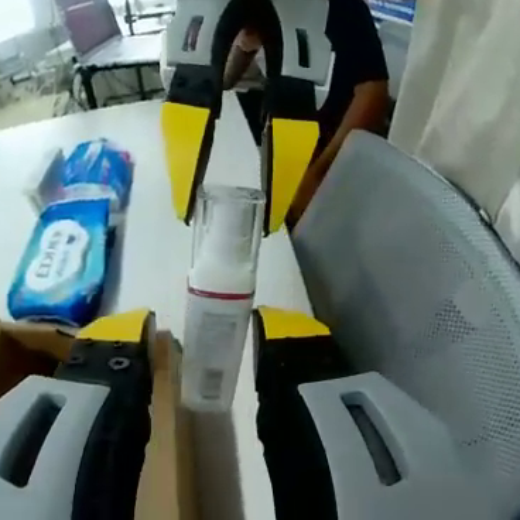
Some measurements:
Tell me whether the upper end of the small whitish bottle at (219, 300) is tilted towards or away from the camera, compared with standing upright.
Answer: away from the camera
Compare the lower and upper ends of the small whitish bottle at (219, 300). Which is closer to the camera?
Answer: the upper end
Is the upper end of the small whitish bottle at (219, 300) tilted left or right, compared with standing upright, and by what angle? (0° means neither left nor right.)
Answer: 16° right
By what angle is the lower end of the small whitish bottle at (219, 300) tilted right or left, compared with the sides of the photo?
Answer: 7° left
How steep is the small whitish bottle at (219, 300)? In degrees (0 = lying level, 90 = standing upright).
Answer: 55°
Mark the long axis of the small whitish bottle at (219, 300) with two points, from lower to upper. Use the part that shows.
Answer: (204, 411) and (232, 187)
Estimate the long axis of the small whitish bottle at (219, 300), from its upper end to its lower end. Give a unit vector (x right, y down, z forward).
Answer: (-0.12, 0.94, 0.32)
